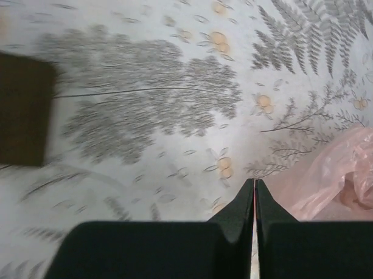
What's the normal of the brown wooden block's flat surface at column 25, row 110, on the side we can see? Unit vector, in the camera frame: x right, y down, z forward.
[0.23, -0.03, -0.97]
